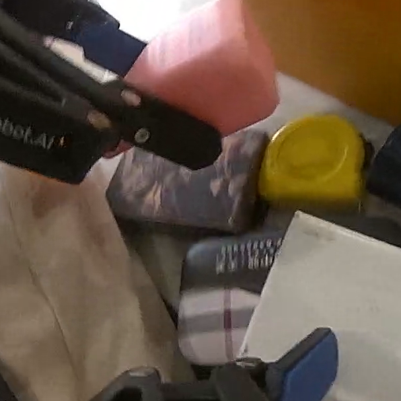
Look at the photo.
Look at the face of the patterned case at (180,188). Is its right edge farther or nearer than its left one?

nearer

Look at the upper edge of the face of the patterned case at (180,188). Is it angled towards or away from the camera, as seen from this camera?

away from the camera

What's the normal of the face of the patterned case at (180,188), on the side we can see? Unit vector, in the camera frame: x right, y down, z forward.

(-0.41, -0.52, -0.75)

